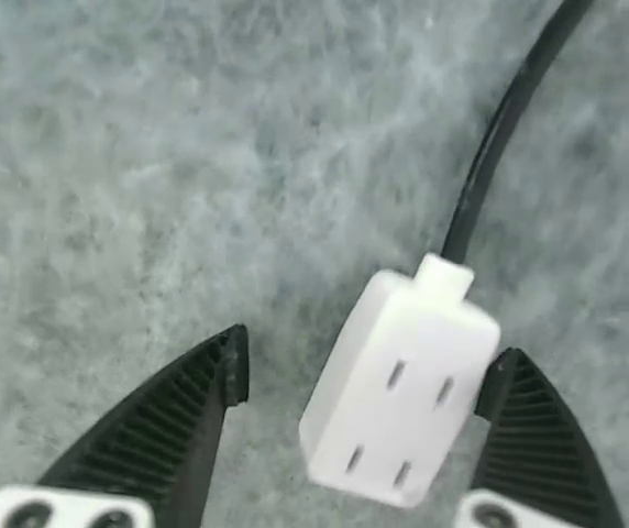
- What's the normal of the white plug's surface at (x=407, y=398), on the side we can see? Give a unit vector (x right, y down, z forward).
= (0.12, 0.22, -0.97)
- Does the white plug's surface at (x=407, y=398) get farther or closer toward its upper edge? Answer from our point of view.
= Closer
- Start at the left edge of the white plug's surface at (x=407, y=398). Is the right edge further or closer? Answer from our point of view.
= Further
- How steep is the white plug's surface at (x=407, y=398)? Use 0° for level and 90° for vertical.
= 7 degrees
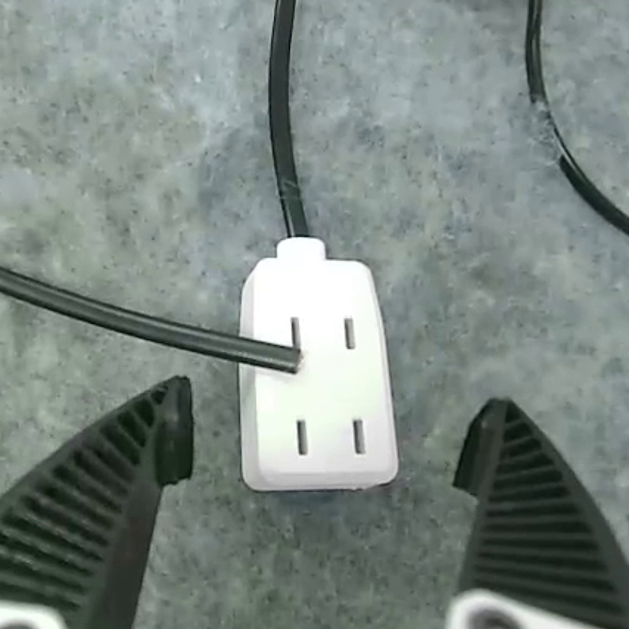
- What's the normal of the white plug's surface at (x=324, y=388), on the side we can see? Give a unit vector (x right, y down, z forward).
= (0.19, -0.27, -0.94)
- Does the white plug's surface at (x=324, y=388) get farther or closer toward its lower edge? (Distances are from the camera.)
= Closer
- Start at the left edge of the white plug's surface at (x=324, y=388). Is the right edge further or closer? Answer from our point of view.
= Further
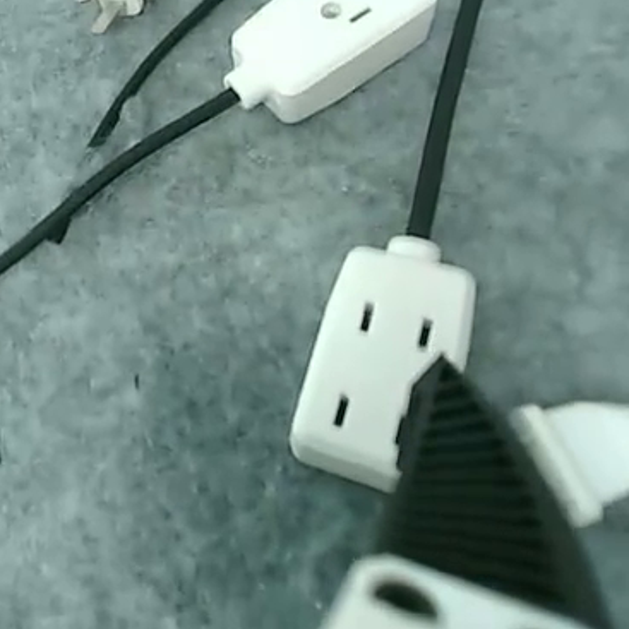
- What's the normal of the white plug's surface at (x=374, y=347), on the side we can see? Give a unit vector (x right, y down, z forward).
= (0.02, -0.37, -0.93)
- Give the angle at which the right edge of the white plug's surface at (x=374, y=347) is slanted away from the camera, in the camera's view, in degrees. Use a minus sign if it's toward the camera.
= 5
